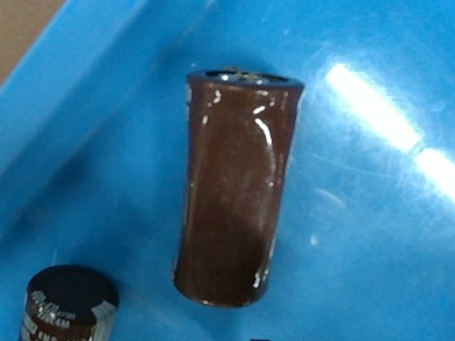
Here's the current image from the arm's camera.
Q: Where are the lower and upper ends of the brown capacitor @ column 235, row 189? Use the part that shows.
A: column 221, row 306 and column 250, row 71
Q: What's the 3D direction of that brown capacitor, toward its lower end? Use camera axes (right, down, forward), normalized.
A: (-0.10, 0.94, 0.32)
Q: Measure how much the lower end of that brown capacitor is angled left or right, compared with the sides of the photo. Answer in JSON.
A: {"direction": "left", "degrees": 7}
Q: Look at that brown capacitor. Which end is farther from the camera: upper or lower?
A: The lower end.
